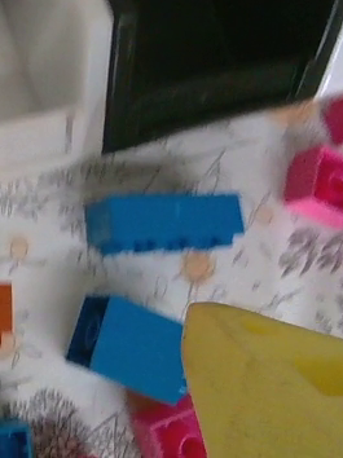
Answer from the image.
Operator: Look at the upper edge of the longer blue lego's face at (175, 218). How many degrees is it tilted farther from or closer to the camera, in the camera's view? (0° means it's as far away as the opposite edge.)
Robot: 9° farther from the camera
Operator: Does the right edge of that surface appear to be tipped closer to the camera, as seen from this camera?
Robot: No
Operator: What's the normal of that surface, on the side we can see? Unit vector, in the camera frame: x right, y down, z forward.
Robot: [0.47, -0.11, -0.88]
